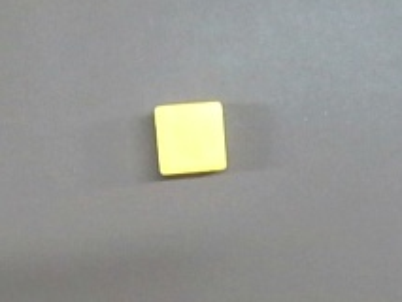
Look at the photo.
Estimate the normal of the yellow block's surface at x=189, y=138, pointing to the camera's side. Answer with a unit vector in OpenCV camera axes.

(-0.09, 0.00, -1.00)

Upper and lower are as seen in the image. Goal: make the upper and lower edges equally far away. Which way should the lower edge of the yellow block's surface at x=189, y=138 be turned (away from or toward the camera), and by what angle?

Turn it away from the camera by 1 degree

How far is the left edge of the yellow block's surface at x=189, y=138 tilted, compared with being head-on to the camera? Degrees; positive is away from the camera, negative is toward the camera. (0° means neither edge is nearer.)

6

